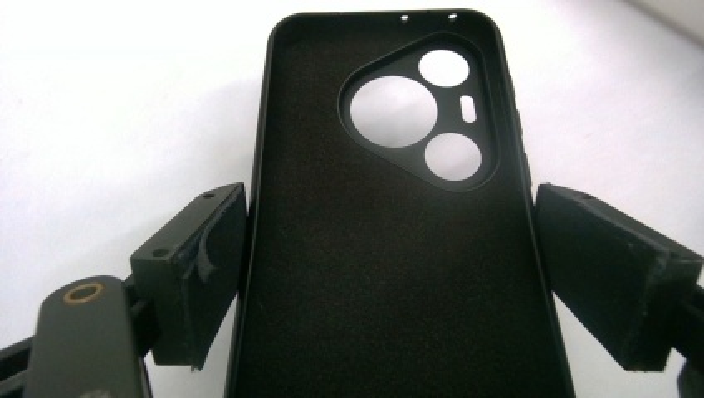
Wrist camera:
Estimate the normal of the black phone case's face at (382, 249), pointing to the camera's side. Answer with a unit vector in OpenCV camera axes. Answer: x=-0.01, y=-0.44, z=-0.90
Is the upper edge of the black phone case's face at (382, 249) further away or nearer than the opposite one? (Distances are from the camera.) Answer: further away
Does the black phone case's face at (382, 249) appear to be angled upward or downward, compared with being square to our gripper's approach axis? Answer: up
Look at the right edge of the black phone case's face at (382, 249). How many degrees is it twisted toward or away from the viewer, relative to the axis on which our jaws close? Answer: toward by 1 deg
